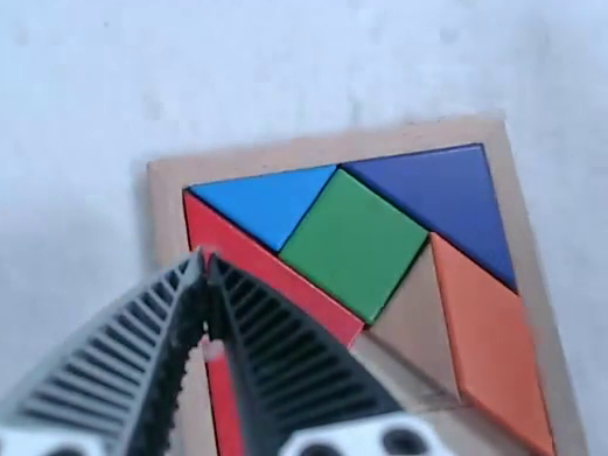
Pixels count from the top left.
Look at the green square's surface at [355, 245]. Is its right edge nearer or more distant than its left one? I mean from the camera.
more distant
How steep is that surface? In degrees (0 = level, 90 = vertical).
1 degree
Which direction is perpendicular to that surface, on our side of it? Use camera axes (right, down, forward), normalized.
(0.20, -0.10, -0.98)
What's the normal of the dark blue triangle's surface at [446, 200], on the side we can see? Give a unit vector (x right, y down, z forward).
(0.21, -0.14, -0.97)
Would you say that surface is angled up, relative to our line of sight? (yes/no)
yes
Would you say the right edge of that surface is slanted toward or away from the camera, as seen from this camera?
away
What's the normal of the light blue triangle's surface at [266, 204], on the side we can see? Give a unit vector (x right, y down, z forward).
(0.20, -0.13, -0.97)
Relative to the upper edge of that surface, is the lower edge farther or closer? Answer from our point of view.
closer
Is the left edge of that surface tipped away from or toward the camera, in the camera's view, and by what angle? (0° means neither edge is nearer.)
8 degrees toward
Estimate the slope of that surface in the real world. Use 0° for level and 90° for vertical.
1 degree
